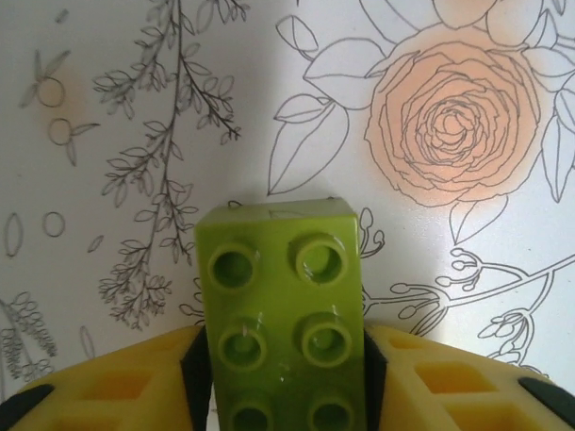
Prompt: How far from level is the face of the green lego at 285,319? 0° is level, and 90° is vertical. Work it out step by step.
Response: Normal (right, down, forward): (0.01, 0.18, -0.98)
Up: (-0.01, 0.21, -0.98)
Result: 2°

